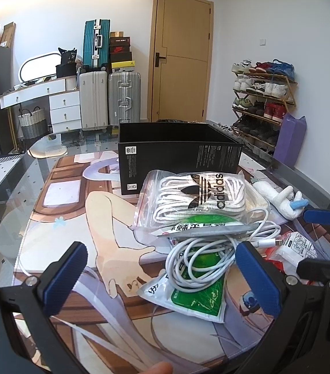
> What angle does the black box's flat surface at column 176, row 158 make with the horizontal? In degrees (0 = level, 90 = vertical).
90°.
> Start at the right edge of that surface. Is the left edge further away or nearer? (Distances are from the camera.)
Nearer.
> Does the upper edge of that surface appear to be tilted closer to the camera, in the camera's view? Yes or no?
Yes.
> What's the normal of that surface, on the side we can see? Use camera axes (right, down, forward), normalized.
(0.25, 0.52, -0.82)
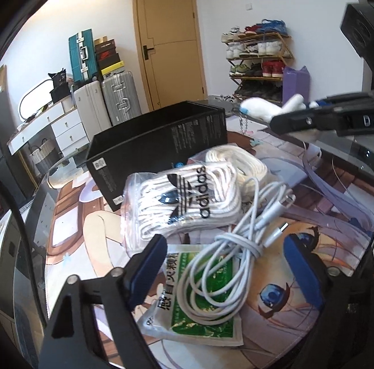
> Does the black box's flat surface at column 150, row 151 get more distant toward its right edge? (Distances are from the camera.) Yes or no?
Yes.
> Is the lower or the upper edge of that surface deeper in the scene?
The lower edge.
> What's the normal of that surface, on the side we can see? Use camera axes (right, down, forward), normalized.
(0.40, 0.46, -0.79)
